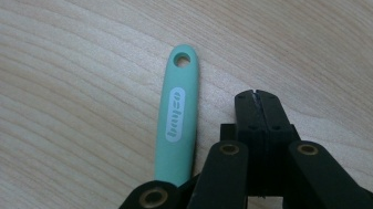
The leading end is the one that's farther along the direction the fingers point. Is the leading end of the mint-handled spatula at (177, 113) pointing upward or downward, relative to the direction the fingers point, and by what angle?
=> 59 degrees up
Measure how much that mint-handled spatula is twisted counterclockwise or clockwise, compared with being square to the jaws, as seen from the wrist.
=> 3 degrees CW
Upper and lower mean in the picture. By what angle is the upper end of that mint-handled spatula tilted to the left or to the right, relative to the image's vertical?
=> 6 degrees right
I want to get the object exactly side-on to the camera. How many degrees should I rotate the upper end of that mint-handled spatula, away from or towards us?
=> turn it 8 degrees towards us
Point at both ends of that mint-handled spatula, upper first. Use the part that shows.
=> (185, 45) and (170, 186)
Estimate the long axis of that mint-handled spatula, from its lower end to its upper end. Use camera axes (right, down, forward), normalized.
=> x=0.09, y=-0.98, z=0.17
